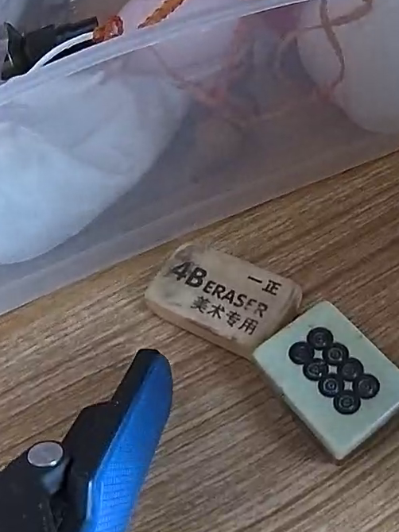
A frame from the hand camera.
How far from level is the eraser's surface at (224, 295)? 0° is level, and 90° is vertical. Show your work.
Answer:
Normal (right, down, forward): x=-0.24, y=-0.56, z=-0.79
Up: x=-0.22, y=-0.56, z=-0.80
Result: 1°.
